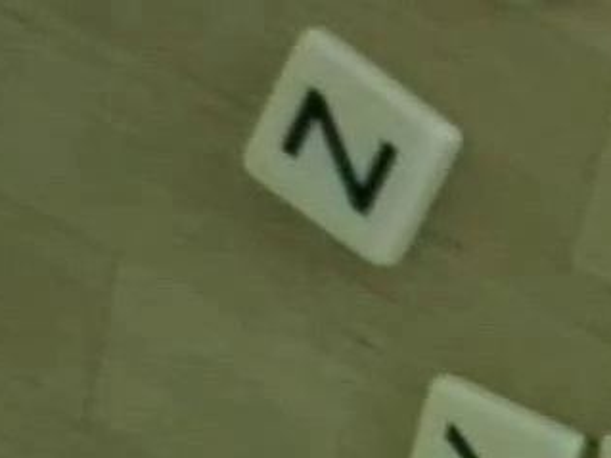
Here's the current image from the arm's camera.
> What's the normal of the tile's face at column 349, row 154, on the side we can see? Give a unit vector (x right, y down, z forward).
x=-0.57, y=0.05, z=-0.82
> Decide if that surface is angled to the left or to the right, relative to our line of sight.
left
